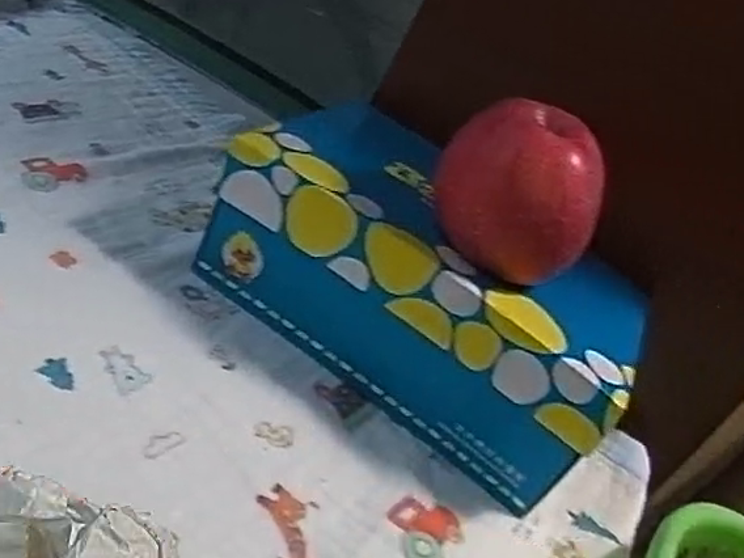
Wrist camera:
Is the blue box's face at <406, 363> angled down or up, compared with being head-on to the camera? Down
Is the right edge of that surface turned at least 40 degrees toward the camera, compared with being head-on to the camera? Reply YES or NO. NO
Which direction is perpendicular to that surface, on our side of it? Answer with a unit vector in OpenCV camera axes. (-0.42, 0.38, -0.82)
